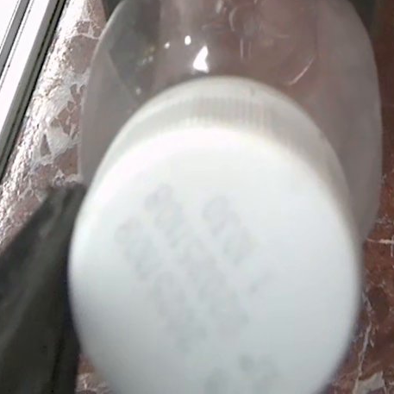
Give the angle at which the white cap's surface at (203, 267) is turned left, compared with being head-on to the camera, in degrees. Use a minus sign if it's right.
5
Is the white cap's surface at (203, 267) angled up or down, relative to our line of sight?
Down.
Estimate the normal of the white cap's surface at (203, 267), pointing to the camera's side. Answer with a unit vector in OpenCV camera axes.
(-0.08, 0.41, -0.91)
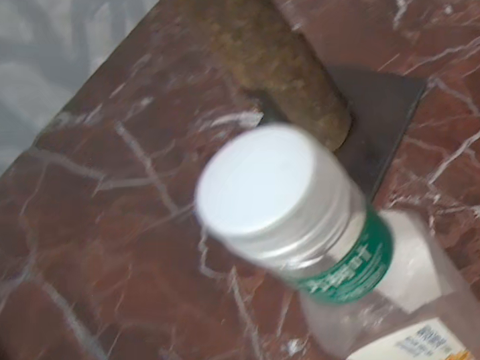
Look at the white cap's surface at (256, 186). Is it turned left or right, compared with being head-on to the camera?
Left.
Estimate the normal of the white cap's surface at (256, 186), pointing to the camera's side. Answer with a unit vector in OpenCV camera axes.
(-0.59, -0.47, -0.65)
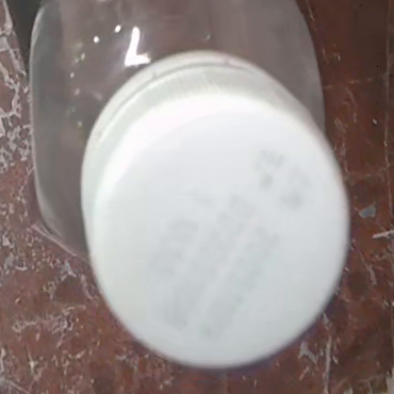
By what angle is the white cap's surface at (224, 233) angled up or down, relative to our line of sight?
Down by 29 degrees.
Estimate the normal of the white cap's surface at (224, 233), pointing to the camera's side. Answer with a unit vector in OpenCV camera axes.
(0.13, 0.45, -0.89)
